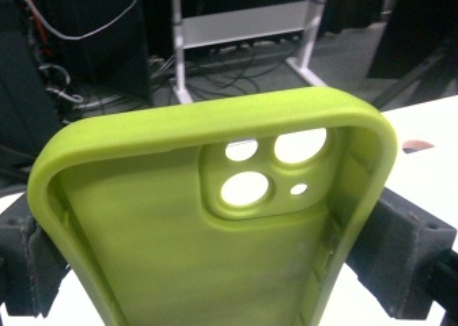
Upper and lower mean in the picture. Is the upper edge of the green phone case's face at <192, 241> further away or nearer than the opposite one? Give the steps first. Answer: Normal (right, down, forward): x=0.20, y=0.56, z=-0.80
Result: nearer
